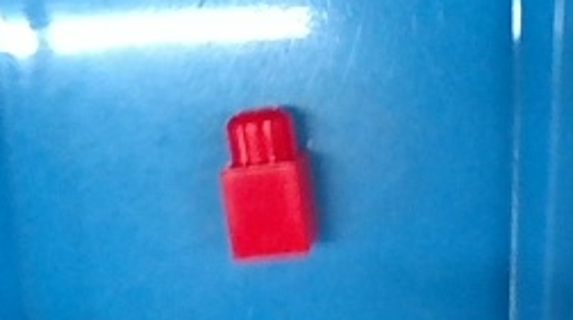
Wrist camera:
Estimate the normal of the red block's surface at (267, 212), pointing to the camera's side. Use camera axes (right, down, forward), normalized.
x=-0.18, y=0.18, z=-0.97

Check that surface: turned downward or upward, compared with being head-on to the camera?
Downward.

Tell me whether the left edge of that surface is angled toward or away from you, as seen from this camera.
Away from me.

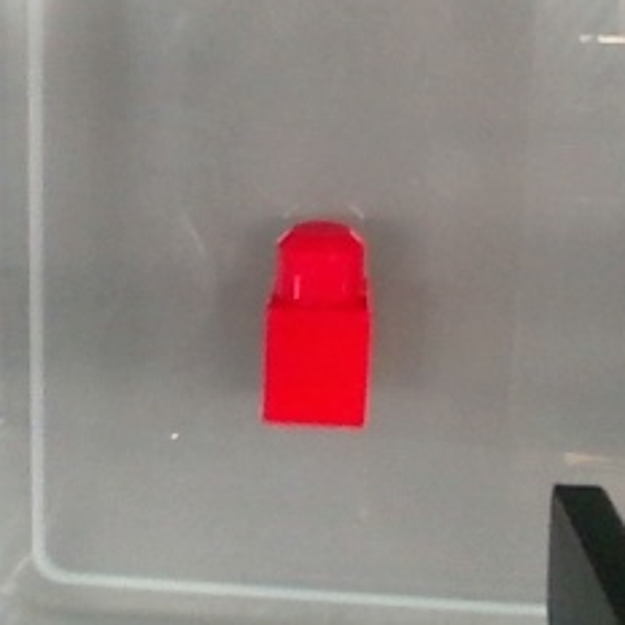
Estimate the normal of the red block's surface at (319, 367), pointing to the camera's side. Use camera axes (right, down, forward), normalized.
x=-0.07, y=0.32, z=-0.94

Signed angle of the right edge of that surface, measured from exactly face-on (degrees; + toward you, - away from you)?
4

